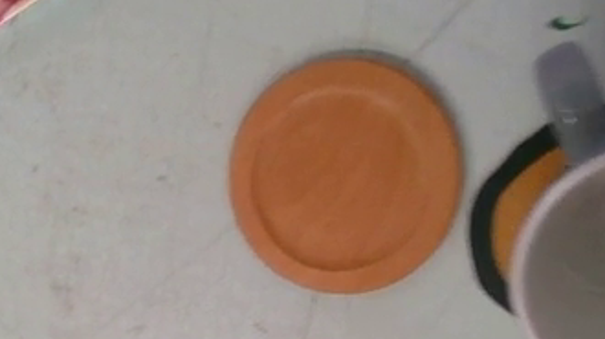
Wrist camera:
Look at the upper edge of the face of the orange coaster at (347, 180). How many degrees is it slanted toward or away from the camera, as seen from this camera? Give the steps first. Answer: Normal (right, down, forward): (-0.22, 0.08, -0.97)
Result: toward the camera by 5 deg
